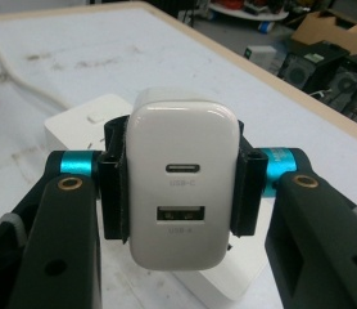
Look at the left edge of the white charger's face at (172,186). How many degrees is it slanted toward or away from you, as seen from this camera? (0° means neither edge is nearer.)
Toward me by 5 degrees.
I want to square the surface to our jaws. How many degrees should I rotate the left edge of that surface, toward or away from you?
0 degrees.
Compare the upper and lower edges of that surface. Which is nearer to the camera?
The upper edge.
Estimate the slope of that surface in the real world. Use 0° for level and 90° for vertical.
62 degrees.
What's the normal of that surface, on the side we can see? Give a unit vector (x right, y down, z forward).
(0.11, 0.29, -0.95)
